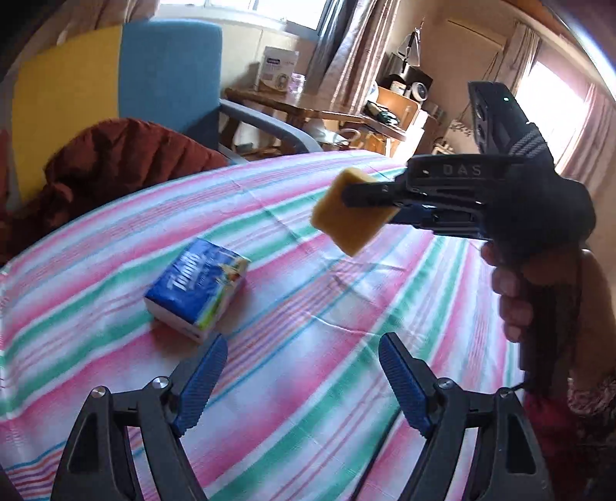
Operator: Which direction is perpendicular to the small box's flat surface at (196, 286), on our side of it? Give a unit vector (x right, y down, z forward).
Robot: [0.33, -0.69, -0.65]
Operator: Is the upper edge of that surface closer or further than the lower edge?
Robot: Further.
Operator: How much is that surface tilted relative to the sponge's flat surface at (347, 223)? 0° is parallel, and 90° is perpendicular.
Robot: 84°.
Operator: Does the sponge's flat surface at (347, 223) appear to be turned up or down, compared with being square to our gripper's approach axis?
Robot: Down.
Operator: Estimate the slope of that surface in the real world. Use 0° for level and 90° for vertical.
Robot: 83°.
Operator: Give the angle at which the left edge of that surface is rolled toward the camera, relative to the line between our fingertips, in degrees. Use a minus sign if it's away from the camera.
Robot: -33
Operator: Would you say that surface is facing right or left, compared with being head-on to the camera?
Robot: Left.
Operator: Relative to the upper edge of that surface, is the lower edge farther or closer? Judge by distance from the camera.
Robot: Farther.
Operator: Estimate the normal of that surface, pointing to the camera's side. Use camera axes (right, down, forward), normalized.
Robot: [-0.53, 0.34, -0.78]
